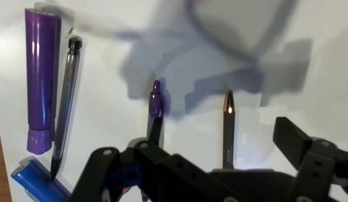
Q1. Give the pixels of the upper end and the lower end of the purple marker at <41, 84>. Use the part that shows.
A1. <43, 10> and <40, 154>

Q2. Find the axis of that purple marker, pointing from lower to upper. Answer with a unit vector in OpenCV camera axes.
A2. [0.25, -0.90, -0.36]

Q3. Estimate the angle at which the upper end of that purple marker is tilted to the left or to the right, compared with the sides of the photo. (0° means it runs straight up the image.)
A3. Right by 1°

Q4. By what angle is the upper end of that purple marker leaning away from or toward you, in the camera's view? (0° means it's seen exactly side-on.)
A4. Toward by 24°

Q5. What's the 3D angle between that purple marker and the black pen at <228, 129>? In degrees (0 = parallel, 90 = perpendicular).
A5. 20°

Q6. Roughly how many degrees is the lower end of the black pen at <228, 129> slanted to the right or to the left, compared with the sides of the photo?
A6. 0°

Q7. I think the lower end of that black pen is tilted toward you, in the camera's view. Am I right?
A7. No

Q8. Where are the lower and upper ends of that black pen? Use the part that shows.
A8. <228, 169> and <228, 90>

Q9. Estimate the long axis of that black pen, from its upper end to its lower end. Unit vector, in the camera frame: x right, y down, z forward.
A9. [0.10, 0.92, 0.37]

